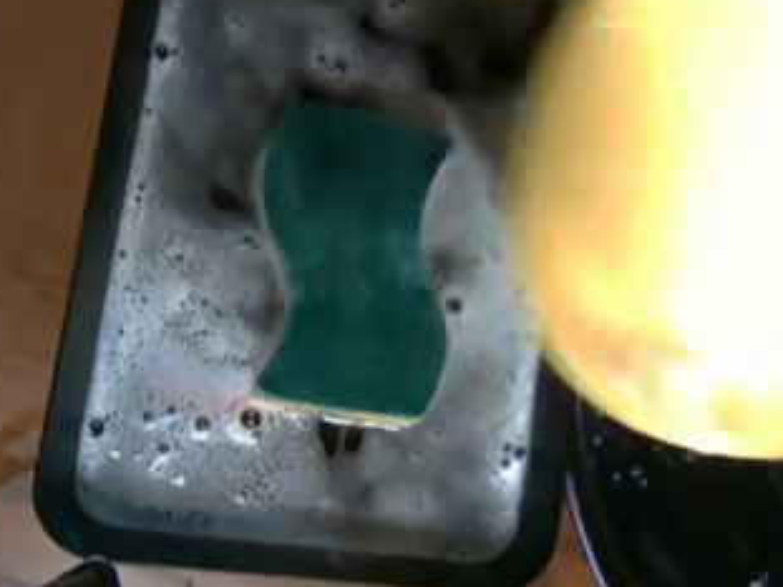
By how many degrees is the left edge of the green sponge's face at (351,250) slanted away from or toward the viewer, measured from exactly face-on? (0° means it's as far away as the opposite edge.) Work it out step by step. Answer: Normal (right, down, forward): x=0.14, y=0.03, z=-0.99
Result: Toward by 5 deg.
